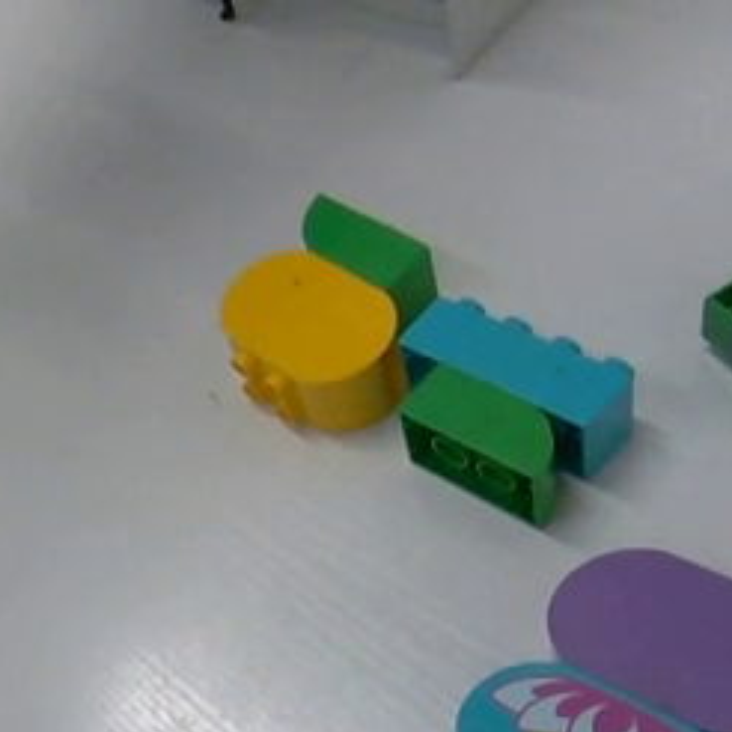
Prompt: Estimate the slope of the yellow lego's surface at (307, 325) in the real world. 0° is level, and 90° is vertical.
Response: 1 degree

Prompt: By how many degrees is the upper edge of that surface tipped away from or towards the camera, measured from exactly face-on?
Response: 36 degrees away

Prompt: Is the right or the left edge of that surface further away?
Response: left

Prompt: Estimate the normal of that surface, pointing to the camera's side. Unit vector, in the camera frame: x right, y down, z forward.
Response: (-0.17, -0.55, -0.82)

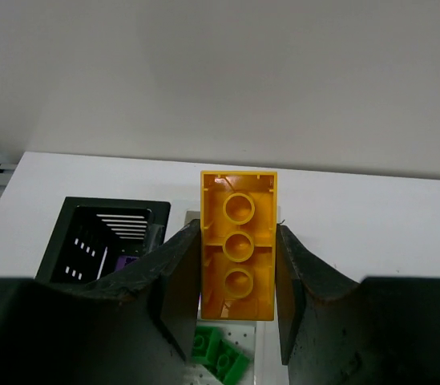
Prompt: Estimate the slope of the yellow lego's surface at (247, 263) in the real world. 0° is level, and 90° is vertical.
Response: 21 degrees

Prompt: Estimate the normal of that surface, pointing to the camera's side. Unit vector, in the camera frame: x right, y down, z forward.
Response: (-0.09, -0.13, -0.99)

